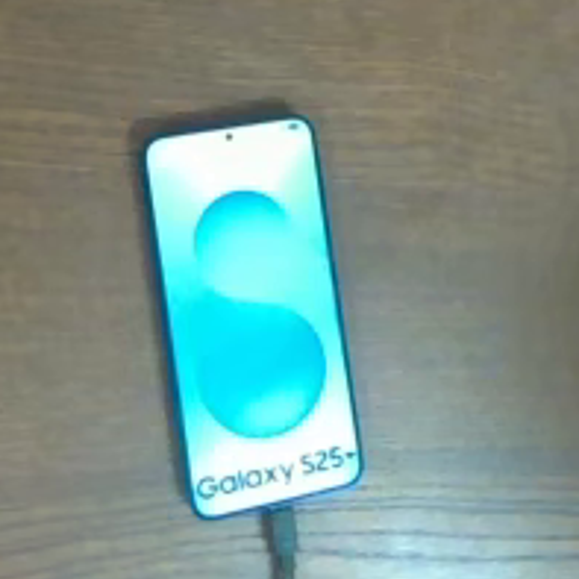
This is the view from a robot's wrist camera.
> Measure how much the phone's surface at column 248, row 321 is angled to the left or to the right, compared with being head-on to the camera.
Right by 15°
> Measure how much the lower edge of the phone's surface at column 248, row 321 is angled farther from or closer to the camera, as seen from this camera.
Farther by 10°
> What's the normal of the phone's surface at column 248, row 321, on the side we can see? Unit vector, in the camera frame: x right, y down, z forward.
(0.29, 0.14, -0.95)
